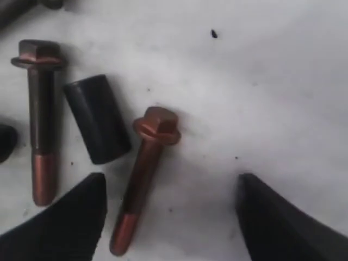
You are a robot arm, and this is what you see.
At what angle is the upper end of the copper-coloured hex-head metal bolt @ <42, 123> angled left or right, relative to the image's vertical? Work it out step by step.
Ends: upper <39, 40>; lower <45, 205>
Result: 2° left

